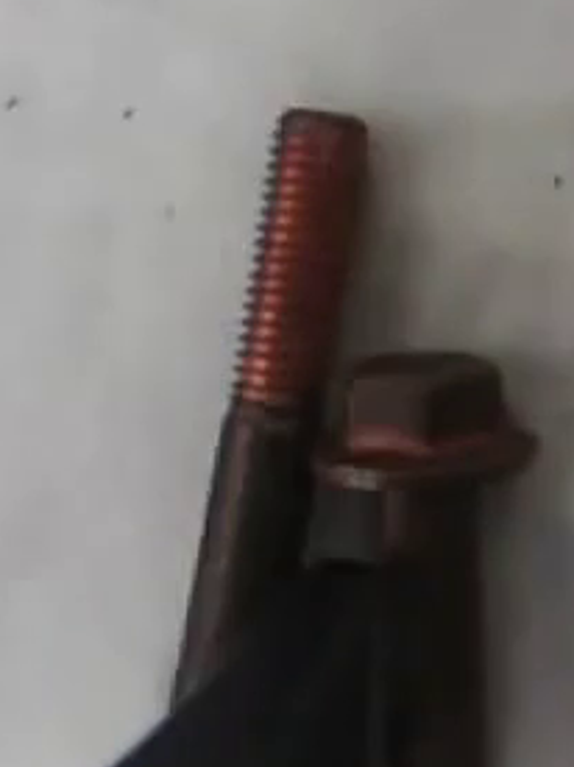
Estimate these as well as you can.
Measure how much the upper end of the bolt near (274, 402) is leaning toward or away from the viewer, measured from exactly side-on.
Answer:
6° toward the viewer
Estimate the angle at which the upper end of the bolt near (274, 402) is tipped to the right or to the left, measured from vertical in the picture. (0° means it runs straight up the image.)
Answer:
12° to the right
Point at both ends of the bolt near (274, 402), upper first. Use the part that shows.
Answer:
(335, 113) and (209, 706)
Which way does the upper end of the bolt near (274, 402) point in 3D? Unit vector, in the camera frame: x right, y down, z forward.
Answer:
[0.20, -0.98, -0.08]
